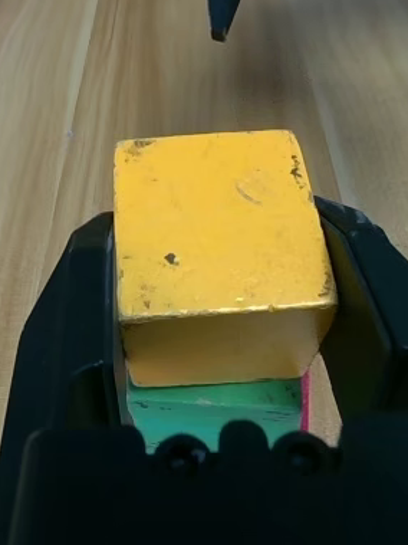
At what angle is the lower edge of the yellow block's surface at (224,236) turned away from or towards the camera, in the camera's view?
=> 32 degrees towards
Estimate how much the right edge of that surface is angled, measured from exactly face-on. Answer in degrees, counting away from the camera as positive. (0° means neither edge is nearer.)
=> 5
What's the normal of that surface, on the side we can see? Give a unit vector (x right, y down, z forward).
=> x=0.04, y=-0.48, z=-0.88
